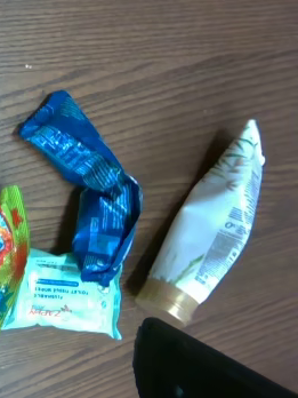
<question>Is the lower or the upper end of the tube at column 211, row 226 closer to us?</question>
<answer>Lower</answer>
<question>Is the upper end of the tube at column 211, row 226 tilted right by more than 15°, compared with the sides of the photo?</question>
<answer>Yep</answer>
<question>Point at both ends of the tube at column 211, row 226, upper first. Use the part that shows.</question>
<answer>column 265, row 122 and column 163, row 318</answer>
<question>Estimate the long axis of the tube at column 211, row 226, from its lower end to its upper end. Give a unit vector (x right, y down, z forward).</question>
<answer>(0.40, -0.85, 0.34)</answer>
